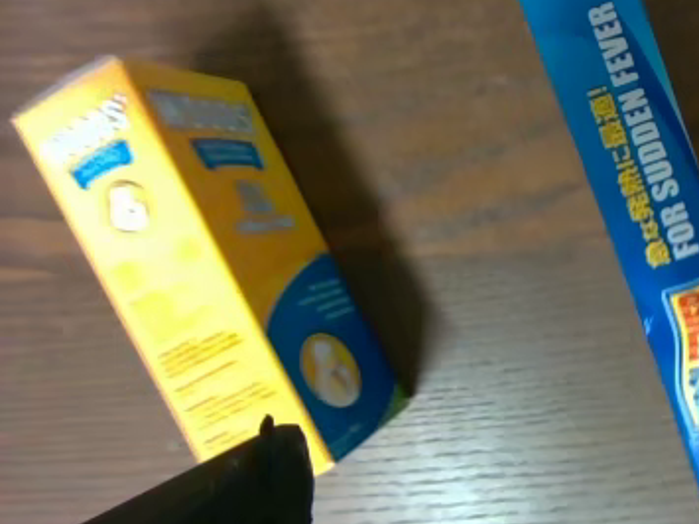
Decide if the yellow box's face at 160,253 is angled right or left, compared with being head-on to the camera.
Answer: left
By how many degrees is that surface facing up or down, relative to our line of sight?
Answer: 8° down
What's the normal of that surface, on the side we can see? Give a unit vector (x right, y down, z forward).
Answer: [-0.45, 0.12, -0.88]
